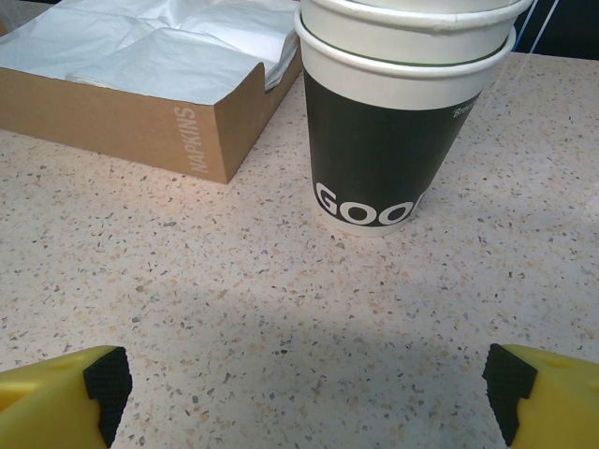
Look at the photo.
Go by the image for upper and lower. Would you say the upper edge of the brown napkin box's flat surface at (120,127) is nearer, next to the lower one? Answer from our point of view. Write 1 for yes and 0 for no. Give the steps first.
Normal (right, down, forward): x=-0.30, y=0.73, z=-0.62
Result: 1

